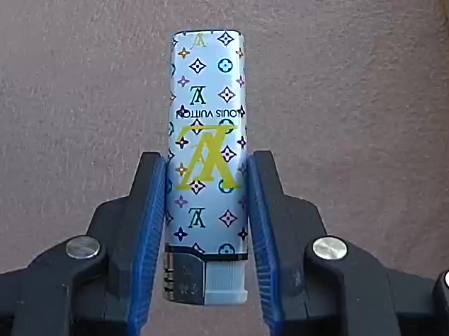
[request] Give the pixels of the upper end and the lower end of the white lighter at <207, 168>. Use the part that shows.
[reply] <207, 30> and <207, 305>
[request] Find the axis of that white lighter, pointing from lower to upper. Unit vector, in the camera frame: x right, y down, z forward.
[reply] (-0.01, -0.99, 0.14)
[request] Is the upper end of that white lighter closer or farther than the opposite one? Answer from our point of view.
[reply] Farther.
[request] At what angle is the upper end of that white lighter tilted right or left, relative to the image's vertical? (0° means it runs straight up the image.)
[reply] 0°.
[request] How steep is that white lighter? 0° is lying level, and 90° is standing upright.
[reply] 7°.
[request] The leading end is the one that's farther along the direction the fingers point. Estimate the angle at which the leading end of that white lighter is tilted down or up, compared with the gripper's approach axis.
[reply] 52° up.
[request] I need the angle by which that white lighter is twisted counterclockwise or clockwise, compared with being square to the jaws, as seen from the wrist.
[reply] 0°.
